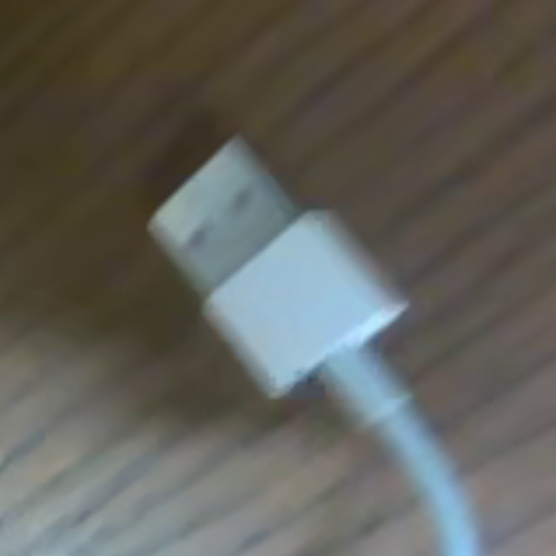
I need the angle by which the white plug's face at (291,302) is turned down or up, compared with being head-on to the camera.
5 degrees down.

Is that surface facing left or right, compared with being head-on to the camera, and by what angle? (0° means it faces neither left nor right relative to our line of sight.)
21 degrees left.

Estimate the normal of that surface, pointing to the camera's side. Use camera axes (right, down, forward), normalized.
x=-0.36, y=0.07, z=-0.93

